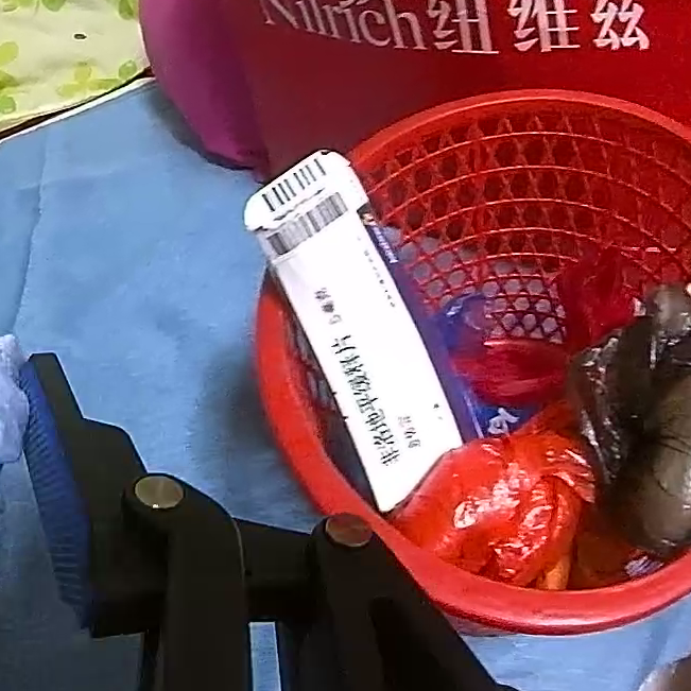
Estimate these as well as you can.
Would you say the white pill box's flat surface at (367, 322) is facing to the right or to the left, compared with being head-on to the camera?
right
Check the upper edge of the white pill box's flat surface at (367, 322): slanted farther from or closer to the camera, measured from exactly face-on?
closer
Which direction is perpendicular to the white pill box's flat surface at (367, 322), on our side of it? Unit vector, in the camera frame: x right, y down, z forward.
(0.20, 0.18, -0.96)
